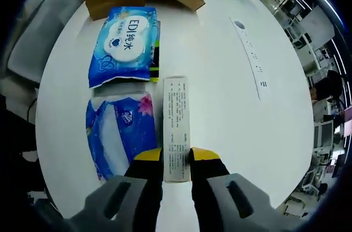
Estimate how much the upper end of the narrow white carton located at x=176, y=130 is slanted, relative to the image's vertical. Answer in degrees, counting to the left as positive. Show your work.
Ends: upper x=175, y=76; lower x=177, y=182
Result: 1
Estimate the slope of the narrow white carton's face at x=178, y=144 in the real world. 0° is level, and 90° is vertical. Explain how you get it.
Normal (right, down, forward): (0.01, -0.24, -0.97)
Up: (0.15, -0.10, -0.98)
Result: 12°
